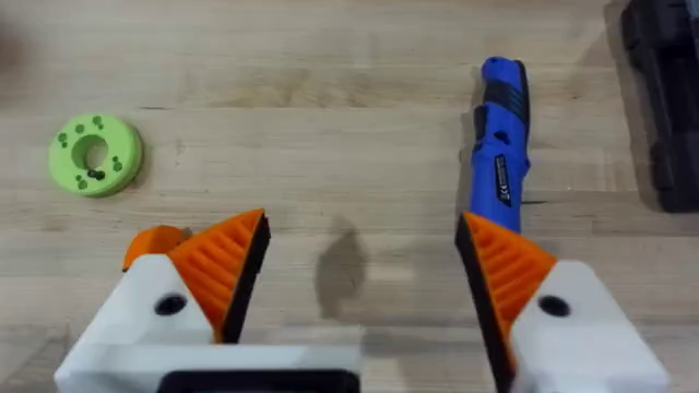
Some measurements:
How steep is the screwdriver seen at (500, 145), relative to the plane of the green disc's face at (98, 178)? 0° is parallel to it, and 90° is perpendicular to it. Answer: 4°.
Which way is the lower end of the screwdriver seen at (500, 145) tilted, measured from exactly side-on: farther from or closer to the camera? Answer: Closer.
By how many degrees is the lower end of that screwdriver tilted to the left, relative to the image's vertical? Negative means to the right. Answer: 4
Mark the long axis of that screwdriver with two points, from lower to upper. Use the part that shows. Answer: (495, 230) and (505, 56)
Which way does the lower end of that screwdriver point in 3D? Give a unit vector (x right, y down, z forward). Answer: [-0.15, 0.96, -0.23]
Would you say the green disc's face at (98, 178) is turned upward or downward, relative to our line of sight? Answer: Up.
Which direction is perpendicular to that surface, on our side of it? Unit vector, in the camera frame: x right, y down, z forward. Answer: [-0.02, -0.17, -0.98]
